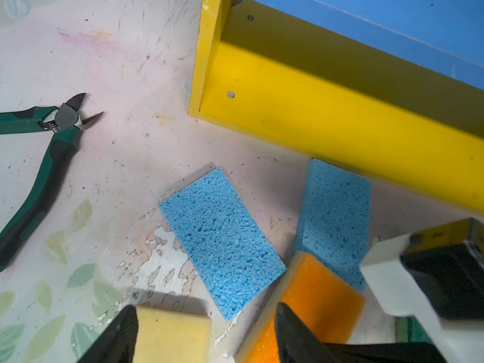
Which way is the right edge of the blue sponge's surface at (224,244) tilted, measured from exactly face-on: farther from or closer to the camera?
farther from the camera

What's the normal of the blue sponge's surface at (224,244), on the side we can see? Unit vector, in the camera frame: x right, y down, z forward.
[0.32, -0.32, -0.89]

